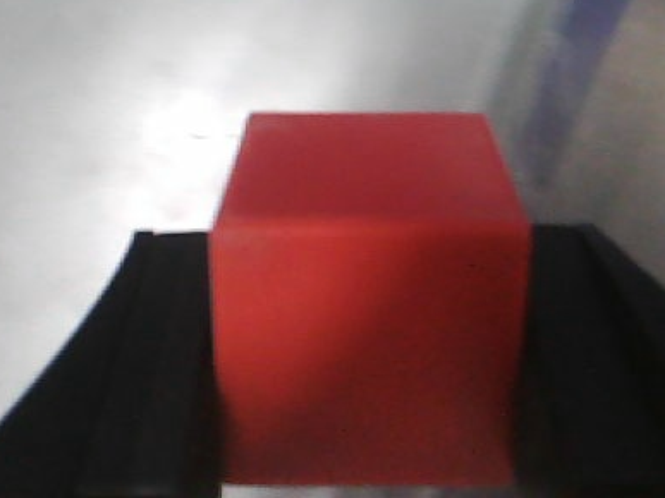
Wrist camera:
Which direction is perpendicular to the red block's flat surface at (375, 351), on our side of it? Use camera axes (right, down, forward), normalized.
(0.02, 0.47, -0.88)

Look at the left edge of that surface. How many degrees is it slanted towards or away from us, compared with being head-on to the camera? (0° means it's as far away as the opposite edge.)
Towards us by 5 degrees.

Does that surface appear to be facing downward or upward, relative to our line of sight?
Downward.

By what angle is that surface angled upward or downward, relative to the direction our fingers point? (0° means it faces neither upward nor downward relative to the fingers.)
Upward by 6 degrees.

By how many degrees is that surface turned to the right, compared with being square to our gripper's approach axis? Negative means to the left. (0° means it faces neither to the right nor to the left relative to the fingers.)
2

